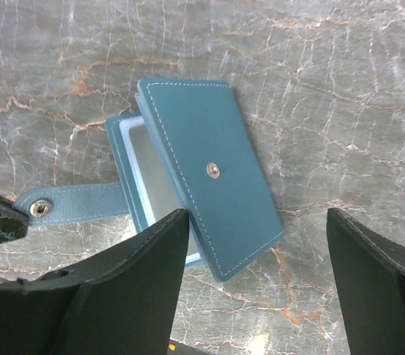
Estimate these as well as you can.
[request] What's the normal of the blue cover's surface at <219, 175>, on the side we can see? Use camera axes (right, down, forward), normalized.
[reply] (0.69, -0.30, -0.66)
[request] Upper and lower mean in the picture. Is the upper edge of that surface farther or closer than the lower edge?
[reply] Farther.
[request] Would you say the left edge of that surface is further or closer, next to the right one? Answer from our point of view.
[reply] Closer.
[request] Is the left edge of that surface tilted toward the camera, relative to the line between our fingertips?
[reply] Yes.
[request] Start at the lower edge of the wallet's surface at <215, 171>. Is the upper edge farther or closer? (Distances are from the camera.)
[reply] Farther.
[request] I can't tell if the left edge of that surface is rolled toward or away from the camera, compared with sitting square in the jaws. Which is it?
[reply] Toward.
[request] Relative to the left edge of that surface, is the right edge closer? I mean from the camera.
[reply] No.
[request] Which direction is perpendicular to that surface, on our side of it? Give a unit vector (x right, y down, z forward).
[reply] (0.68, -0.30, -0.67)
